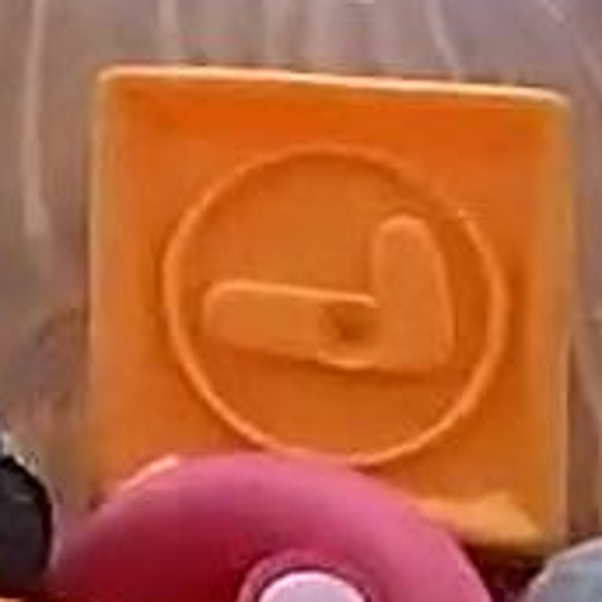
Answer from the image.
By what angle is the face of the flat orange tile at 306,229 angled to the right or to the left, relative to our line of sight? left by 7°
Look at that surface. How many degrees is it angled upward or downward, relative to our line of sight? up by 9°
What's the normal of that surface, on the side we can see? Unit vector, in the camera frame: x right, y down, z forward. (-0.12, -0.13, -0.98)
